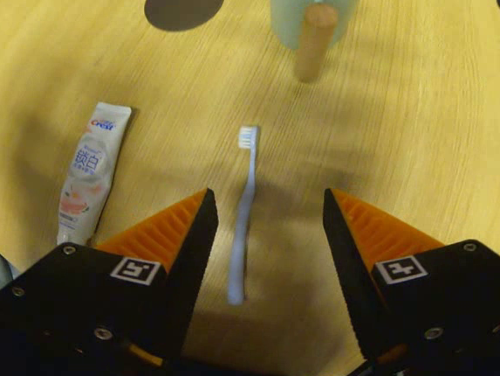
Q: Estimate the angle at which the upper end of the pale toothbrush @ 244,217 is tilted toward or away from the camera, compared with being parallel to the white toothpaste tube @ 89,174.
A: 1° toward
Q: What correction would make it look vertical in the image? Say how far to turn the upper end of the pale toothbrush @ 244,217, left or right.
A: Turn it 8° left
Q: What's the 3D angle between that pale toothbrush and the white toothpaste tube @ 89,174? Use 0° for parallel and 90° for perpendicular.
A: 4°
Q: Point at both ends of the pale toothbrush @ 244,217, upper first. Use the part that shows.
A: 256,126 and 232,305
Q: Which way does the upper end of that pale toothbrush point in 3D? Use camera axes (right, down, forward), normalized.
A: x=0.12, y=-0.99, z=0.02
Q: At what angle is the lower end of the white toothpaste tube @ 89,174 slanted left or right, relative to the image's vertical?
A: 16° left
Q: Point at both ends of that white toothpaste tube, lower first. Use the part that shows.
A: 72,248 and 115,102
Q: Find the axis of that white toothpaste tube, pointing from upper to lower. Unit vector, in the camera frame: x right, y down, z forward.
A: x=-0.19, y=0.98, z=-0.04
